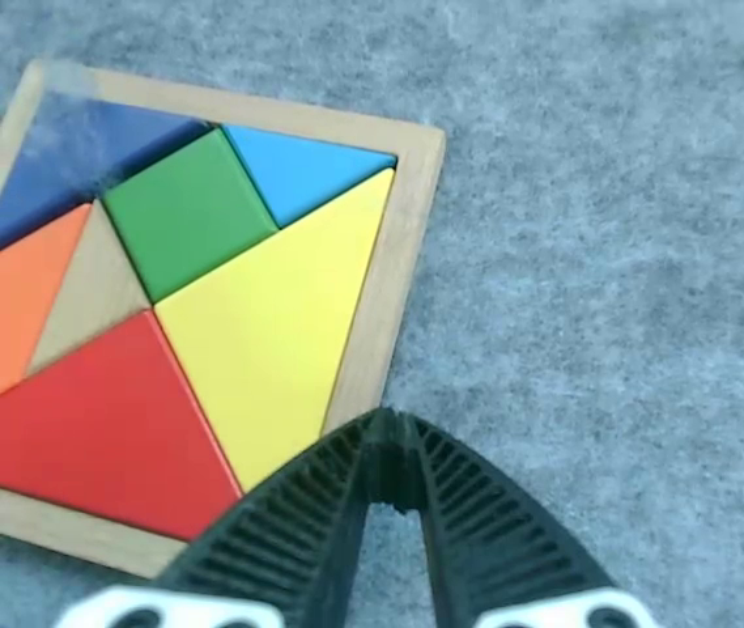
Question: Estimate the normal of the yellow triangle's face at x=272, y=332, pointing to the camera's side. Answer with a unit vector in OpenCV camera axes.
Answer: [-0.13, -0.22, -0.97]

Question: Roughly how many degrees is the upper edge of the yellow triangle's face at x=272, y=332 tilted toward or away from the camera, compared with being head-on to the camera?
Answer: 11 degrees away from the camera.

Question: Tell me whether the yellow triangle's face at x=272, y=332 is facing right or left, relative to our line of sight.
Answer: Left.

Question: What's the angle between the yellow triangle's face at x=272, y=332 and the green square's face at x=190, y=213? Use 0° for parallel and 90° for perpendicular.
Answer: 2 degrees.

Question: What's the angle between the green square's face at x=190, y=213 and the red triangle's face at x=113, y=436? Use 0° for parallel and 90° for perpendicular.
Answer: 3 degrees.

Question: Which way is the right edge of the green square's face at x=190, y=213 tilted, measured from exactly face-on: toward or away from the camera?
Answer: Toward the camera.

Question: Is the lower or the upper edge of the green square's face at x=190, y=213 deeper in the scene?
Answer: The upper edge.

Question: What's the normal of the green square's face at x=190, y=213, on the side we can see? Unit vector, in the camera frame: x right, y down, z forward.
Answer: [-0.15, -0.24, -0.96]

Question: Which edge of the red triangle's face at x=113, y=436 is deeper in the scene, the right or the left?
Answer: The left edge.

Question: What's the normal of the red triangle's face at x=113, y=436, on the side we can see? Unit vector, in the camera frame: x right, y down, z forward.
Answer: [-0.15, -0.19, -0.97]

